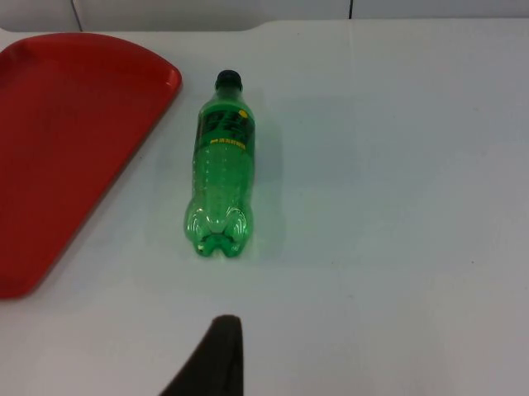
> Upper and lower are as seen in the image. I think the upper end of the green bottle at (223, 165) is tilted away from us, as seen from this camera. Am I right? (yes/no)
Yes
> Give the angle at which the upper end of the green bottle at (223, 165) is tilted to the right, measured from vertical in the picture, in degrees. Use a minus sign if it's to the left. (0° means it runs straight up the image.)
4
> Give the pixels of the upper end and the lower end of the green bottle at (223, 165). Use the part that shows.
(230, 70) and (217, 256)
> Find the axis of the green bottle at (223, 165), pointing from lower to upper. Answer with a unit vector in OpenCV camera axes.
x=0.01, y=-0.82, z=0.58
